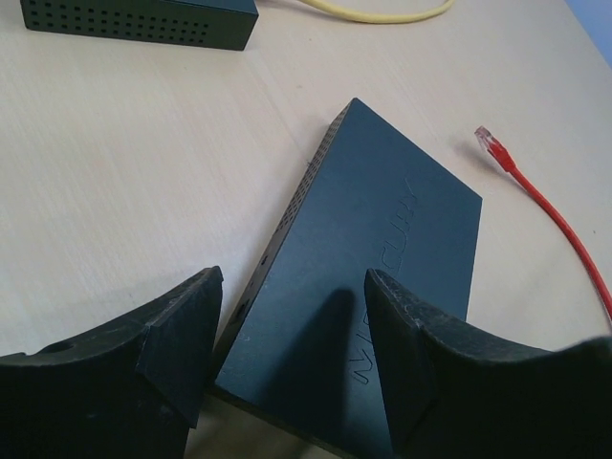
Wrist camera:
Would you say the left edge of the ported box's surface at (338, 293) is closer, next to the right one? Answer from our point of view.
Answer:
yes
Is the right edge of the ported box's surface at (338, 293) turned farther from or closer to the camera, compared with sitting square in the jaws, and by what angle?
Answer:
farther by 29 degrees
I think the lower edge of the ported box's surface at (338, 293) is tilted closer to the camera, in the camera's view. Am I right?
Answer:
yes
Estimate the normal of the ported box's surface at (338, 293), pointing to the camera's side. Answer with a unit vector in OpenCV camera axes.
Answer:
x=0.47, y=-0.34, z=-0.81
